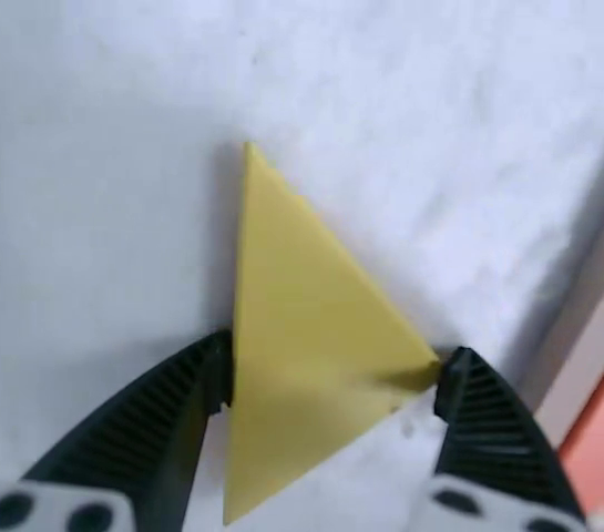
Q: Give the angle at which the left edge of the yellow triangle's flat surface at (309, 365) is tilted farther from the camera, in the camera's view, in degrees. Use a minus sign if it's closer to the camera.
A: -5
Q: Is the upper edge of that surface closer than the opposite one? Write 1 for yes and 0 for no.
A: 1
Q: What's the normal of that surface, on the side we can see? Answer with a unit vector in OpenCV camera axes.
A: (0.06, 0.38, -0.92)
